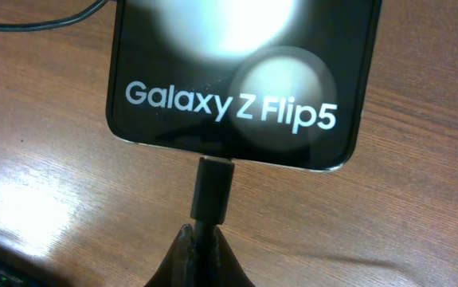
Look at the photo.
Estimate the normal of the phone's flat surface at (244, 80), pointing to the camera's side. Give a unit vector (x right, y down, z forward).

[-0.04, 0.06, -1.00]

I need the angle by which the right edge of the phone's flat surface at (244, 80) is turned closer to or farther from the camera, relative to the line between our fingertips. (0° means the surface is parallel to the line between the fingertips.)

8° closer

